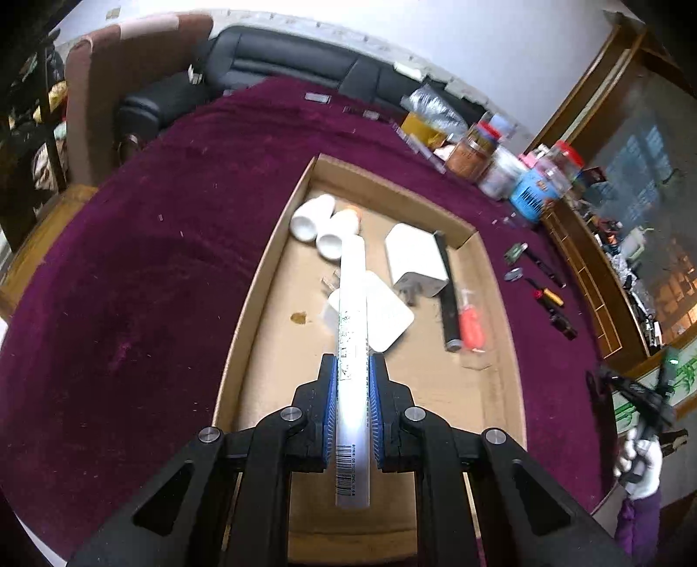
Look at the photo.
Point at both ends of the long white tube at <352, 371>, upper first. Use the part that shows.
<351, 232> and <353, 508>
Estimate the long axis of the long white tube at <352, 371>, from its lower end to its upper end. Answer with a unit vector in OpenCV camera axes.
(0.00, -0.83, 0.56)
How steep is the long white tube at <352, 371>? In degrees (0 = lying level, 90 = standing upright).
3°
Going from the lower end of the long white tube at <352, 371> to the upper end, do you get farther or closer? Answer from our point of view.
farther
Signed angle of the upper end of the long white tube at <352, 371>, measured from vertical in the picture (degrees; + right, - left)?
0
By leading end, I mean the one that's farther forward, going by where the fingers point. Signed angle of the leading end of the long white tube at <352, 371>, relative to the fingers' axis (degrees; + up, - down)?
43
